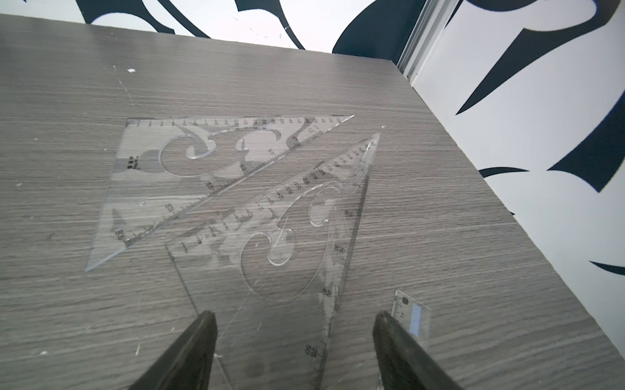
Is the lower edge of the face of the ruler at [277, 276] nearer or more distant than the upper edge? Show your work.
Normal (right, down, forward): [0.19, -0.61, -0.77]
Result: nearer

